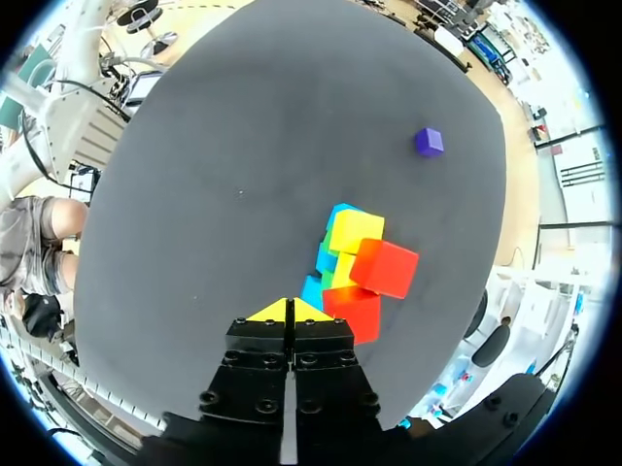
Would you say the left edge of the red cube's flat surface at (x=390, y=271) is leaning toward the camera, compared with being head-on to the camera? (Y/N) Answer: Y
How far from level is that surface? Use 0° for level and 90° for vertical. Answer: 5 degrees
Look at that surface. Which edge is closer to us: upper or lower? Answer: upper
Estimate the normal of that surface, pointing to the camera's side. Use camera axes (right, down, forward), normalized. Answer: [0.09, 0.08, -0.99]
